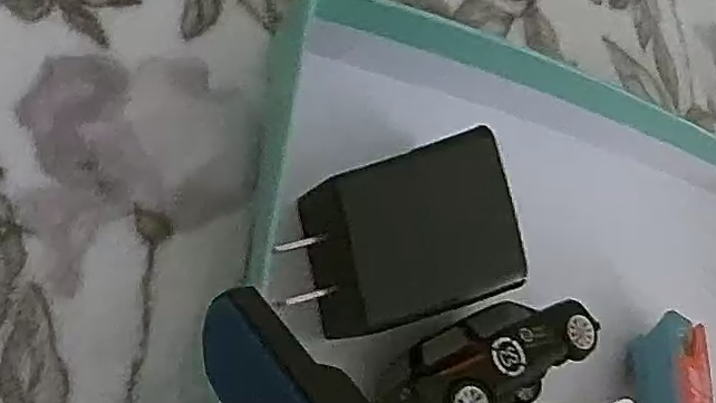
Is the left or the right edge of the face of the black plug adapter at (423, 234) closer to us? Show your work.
Normal (right, down, forward): [0.39, -0.22, -0.89]
Result: the left edge
